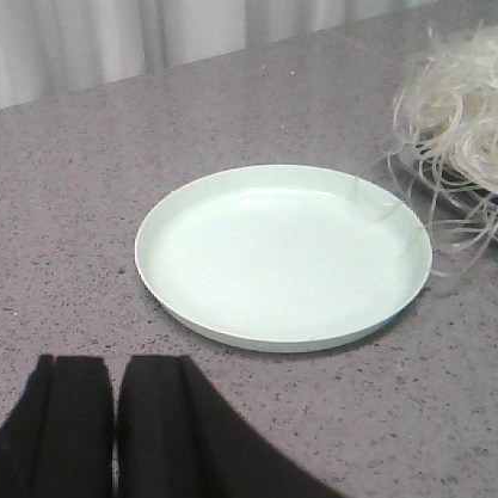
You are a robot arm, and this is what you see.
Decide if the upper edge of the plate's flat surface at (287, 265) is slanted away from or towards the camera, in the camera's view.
away
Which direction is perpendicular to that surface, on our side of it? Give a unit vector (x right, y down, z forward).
x=-0.02, y=-0.78, z=-0.62
